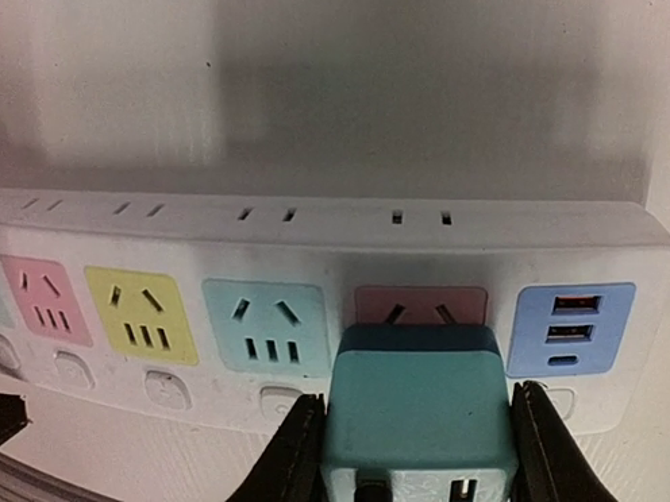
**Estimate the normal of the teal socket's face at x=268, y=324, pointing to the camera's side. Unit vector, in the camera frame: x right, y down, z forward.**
x=-0.14, y=0.48, z=-0.87

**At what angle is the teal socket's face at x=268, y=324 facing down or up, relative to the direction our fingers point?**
6 degrees up

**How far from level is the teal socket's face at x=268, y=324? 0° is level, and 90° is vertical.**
2 degrees

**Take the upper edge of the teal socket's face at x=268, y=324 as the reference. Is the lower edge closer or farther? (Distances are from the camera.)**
Farther

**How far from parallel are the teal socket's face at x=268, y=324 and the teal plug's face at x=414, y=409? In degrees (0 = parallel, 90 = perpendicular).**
82 degrees

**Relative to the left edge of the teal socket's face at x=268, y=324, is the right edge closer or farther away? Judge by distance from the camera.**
Closer

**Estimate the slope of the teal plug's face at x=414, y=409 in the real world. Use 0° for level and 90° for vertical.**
84 degrees

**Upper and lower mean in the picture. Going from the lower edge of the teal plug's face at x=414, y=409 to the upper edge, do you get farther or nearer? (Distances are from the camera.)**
Farther

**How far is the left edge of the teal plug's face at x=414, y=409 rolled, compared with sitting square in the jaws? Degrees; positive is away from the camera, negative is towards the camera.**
-2

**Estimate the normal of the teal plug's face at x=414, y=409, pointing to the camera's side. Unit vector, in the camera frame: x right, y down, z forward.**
x=-0.08, y=-0.80, z=-0.59

